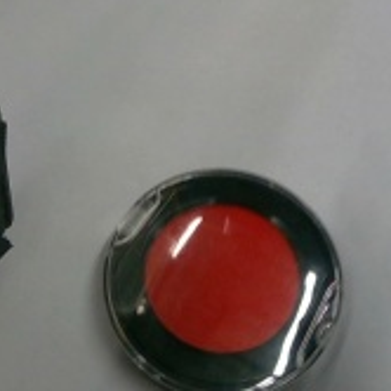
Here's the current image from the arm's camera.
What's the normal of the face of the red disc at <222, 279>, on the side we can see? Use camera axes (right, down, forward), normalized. x=0.05, y=-0.51, z=-0.86
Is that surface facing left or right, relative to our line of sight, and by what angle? 6° right
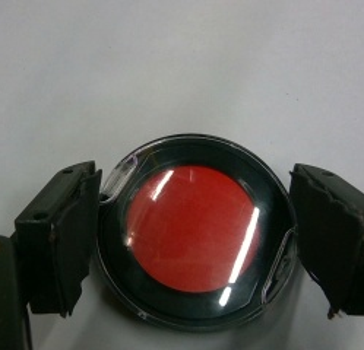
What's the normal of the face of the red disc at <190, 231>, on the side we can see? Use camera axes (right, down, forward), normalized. x=0.08, y=-0.44, z=-0.90
